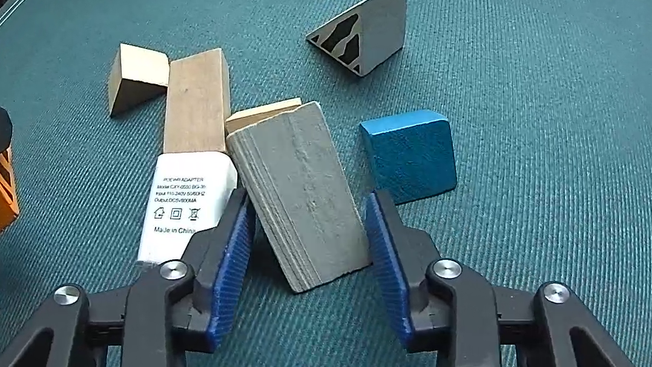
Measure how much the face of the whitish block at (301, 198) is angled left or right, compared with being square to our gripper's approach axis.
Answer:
right by 13°
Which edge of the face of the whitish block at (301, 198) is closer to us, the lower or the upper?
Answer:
the upper edge
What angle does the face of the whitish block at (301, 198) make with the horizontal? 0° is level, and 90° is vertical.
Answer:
44°
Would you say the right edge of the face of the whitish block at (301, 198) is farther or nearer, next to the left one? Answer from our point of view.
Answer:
farther
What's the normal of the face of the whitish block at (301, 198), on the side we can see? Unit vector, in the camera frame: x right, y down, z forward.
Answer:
x=0.26, y=0.22, z=-0.94
